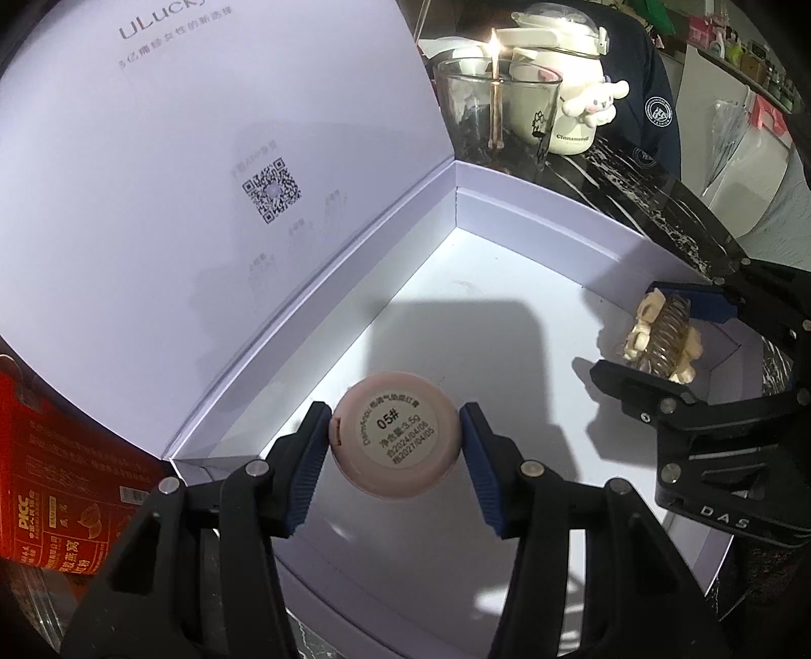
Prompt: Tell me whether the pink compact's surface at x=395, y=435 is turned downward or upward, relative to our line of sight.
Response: upward

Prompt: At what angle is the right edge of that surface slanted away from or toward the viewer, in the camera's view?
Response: 4° away from the viewer

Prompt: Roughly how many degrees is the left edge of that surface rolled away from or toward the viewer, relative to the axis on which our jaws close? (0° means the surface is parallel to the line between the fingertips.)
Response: 4° toward the viewer

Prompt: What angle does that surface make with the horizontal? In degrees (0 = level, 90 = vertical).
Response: 13°

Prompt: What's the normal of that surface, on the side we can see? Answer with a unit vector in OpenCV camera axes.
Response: [0.10, -0.46, -0.88]

